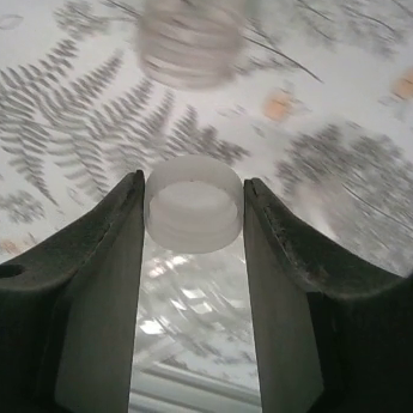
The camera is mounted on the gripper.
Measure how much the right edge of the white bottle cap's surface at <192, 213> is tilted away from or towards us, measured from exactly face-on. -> towards us by 5°
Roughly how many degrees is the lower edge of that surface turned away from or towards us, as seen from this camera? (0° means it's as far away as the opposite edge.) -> away from us by 36°
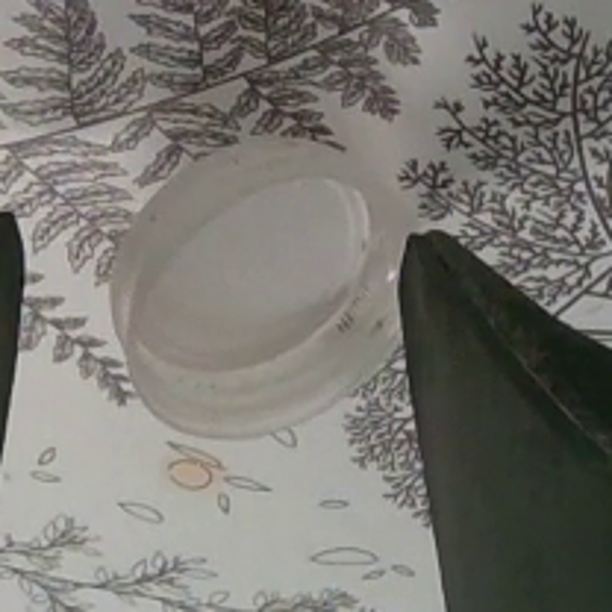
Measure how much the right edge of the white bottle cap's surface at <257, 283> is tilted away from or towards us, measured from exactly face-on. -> towards us by 7°
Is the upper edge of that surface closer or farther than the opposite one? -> closer
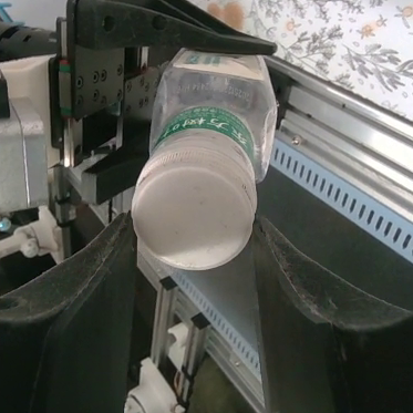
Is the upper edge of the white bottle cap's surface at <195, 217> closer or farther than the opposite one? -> closer
